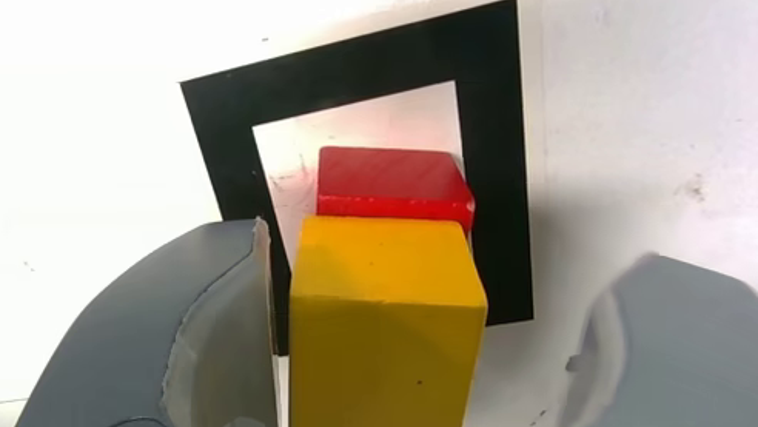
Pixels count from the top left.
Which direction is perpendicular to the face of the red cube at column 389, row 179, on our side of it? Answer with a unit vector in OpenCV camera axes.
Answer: (0.08, -0.89, -0.44)
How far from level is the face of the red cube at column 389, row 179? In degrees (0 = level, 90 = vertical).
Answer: 88 degrees
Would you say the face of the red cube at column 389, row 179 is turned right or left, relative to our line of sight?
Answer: Right
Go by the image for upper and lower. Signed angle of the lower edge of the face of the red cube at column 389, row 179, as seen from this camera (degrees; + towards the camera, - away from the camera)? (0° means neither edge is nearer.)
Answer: 67
